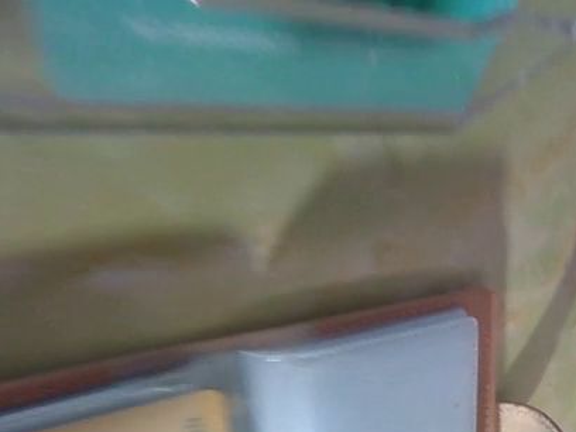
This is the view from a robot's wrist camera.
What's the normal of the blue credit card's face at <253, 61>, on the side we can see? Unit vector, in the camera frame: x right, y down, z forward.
x=0.31, y=0.80, z=-0.51

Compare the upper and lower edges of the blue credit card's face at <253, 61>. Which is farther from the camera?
Lower

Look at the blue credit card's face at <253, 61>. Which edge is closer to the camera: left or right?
Left

